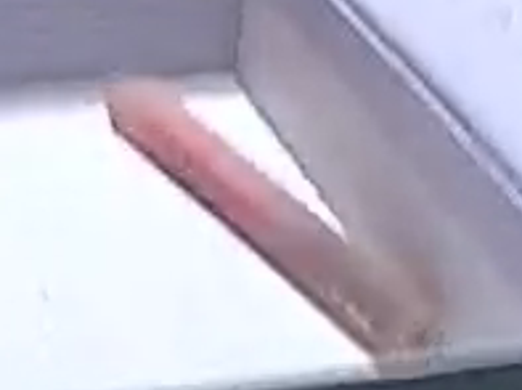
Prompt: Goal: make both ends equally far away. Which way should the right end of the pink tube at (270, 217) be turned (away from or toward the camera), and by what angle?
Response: Turn it away from the camera by 41 degrees.

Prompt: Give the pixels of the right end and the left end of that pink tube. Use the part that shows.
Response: (424, 355) and (113, 83)

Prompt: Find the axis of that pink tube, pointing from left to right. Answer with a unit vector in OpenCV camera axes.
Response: (0.57, 0.49, -0.66)

